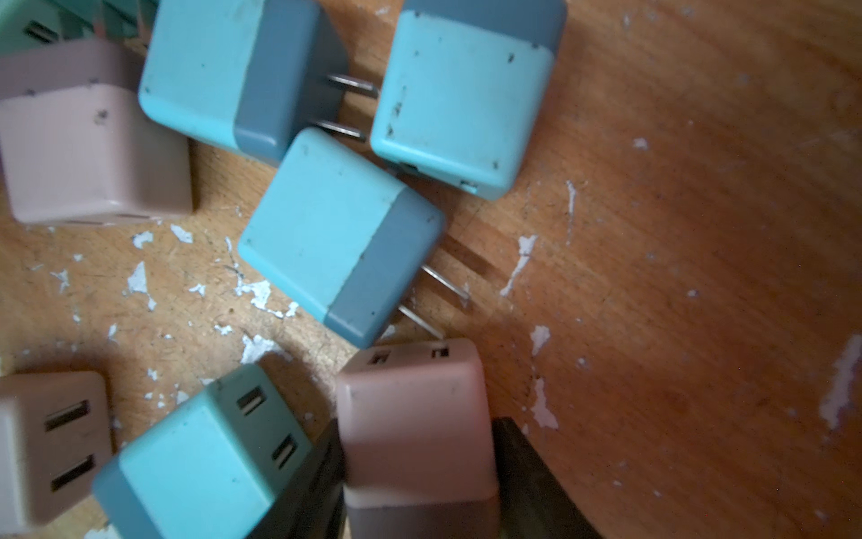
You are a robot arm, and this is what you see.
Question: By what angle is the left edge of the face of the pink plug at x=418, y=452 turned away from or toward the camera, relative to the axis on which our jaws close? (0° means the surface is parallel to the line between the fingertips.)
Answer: 0 degrees

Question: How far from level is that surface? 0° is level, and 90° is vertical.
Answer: 5 degrees

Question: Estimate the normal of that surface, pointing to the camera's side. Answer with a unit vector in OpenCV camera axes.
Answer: x=0.03, y=0.03, z=-1.00

